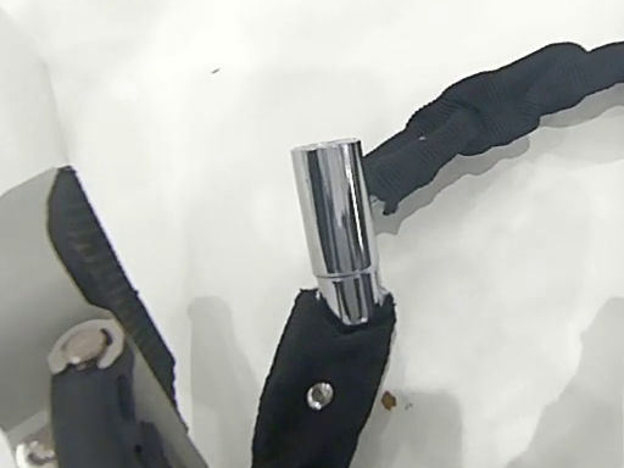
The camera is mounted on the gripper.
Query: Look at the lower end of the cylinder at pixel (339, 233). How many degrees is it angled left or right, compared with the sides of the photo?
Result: right by 12°
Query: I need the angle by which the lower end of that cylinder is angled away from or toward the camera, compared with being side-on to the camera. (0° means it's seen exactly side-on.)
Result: away by 10°
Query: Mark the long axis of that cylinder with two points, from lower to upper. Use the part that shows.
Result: (358, 325) and (320, 142)
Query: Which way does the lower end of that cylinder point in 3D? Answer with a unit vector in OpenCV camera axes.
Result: x=0.21, y=0.96, z=0.16
